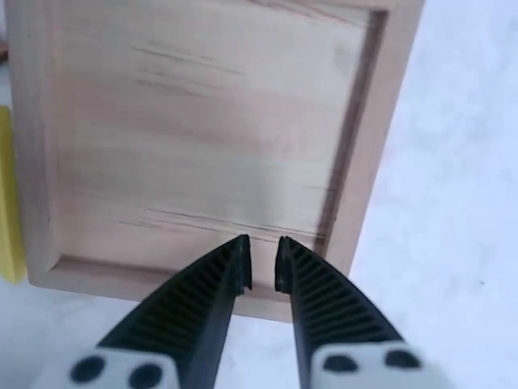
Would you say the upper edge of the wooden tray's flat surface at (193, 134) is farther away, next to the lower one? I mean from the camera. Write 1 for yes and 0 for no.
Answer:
0
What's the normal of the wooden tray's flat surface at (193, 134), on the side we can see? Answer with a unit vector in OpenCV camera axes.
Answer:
[-0.04, 0.35, -0.94]
